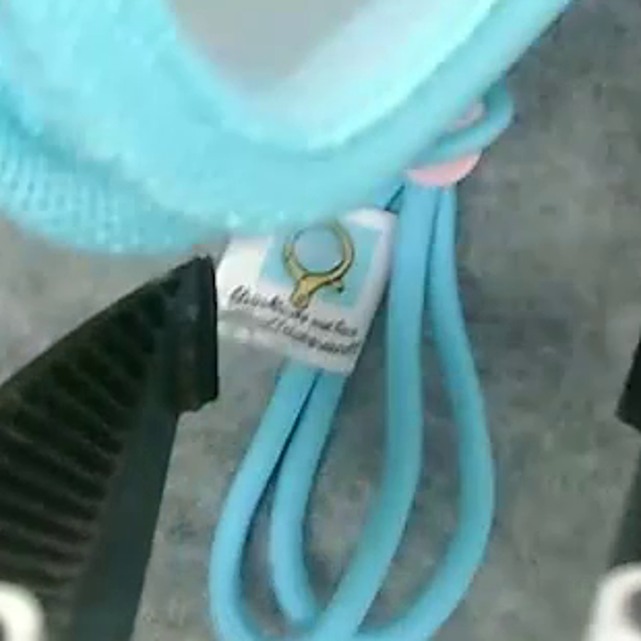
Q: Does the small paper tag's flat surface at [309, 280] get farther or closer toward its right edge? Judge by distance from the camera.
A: farther
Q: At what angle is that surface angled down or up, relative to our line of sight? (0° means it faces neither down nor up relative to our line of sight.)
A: down by 15 degrees
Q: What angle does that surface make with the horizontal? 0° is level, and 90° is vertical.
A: 7 degrees
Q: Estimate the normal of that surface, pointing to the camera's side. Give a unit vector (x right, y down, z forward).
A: (0.15, 0.29, -0.94)
